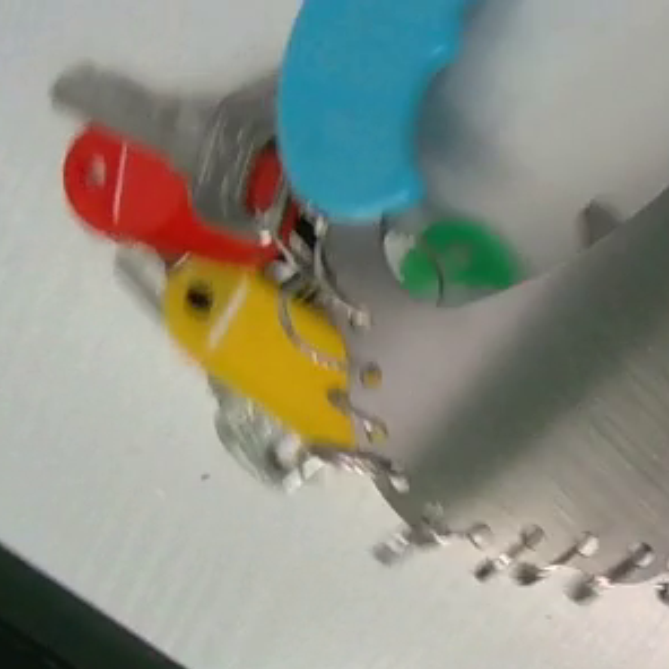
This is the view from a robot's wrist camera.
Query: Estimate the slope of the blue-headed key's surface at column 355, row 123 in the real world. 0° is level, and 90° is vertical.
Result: 11°
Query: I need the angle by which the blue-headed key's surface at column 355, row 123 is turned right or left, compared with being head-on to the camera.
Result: Left by 15°
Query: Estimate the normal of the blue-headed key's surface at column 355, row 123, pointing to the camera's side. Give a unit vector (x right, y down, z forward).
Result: [-0.29, 0.08, -0.95]
